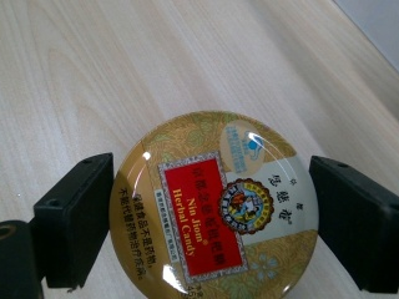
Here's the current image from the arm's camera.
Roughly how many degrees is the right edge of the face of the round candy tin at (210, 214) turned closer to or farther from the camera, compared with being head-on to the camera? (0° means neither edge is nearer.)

farther from the camera by 4 degrees

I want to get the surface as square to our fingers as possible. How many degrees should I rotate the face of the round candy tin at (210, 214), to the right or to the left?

turn it to the right by 2 degrees

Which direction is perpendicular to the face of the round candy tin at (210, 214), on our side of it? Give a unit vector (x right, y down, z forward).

[0.04, -0.11, -0.99]

